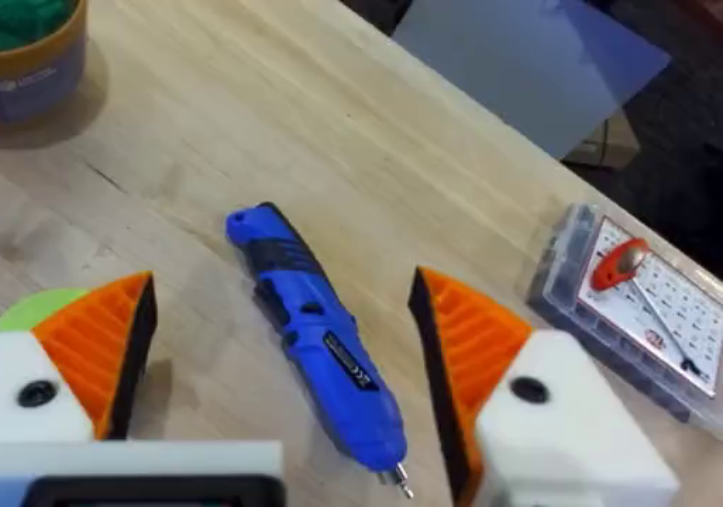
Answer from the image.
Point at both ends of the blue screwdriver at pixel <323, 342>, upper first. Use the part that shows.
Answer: <249, 204> and <407, 499>
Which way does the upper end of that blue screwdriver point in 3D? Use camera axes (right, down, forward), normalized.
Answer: x=-0.49, y=-0.84, z=0.21
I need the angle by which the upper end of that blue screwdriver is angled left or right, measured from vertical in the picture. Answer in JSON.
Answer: {"direction": "left", "degrees": 28}
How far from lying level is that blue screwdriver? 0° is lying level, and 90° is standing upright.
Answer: 5°
